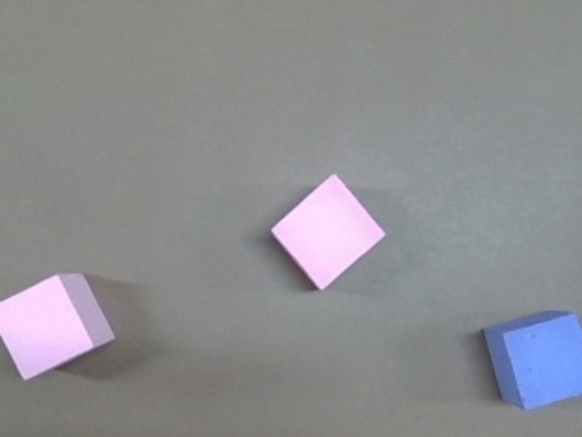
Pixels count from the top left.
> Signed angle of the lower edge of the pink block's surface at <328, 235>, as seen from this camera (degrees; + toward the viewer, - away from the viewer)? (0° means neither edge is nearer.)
3
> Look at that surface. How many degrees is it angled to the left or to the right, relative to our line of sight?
0°
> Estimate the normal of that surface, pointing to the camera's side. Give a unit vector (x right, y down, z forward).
[-0.05, -0.07, -1.00]
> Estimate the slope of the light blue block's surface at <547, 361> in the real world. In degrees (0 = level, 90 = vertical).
2°
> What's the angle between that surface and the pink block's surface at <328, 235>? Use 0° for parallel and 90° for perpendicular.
1°
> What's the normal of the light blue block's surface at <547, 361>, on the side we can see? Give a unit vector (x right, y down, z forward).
[-0.06, -0.09, -0.99]
